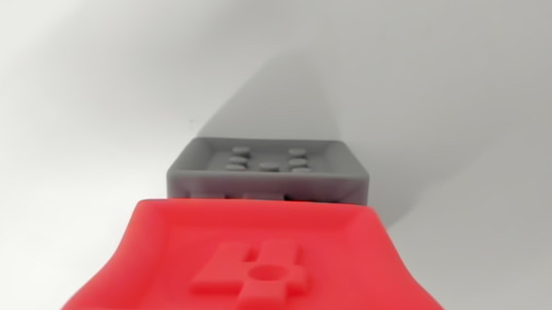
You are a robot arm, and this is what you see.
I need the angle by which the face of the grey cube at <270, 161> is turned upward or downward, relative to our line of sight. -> 79° up
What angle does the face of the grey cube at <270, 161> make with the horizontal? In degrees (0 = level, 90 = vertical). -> 90°
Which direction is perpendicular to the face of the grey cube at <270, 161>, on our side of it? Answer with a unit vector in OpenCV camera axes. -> (0.03, -0.98, -0.19)
